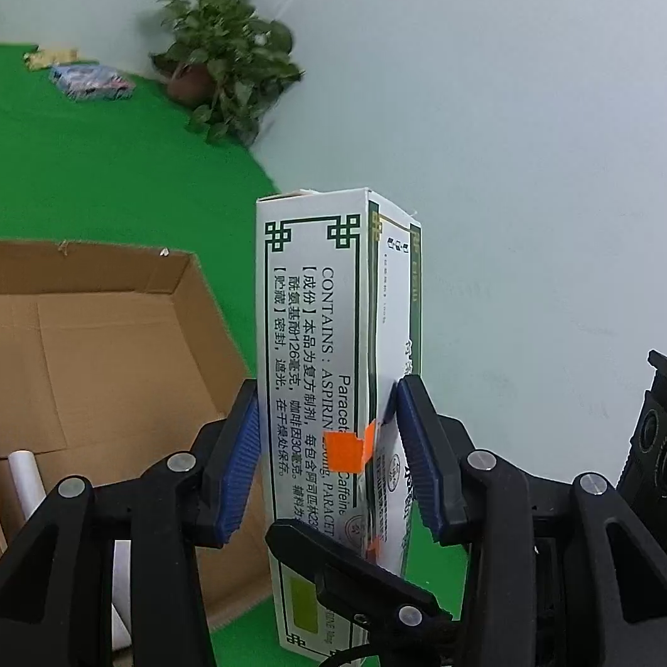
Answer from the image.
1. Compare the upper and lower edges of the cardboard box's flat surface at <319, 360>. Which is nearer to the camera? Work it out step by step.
Normal (right, down, forward): [-0.38, 0.08, -0.92]
Result: the upper edge
